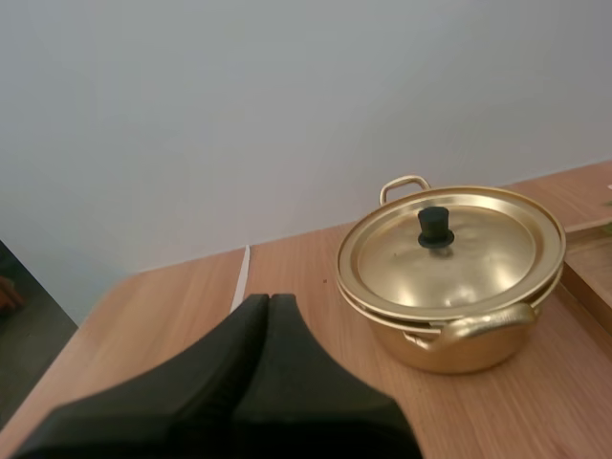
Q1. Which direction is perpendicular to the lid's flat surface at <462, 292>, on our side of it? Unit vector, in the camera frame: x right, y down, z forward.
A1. (-0.31, -0.83, -0.46)

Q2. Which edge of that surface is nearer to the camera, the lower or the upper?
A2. lower

